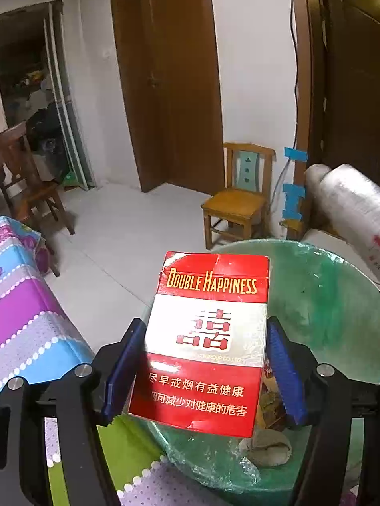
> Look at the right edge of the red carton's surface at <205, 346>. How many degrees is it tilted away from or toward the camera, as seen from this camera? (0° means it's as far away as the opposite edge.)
Toward by 7°.
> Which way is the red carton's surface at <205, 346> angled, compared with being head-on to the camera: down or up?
Up.
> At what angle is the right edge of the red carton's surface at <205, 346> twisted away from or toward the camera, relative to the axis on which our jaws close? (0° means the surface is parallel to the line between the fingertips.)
Toward by 8°.
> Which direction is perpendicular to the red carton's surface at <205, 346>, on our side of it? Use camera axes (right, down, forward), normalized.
[-0.18, -0.51, -0.84]
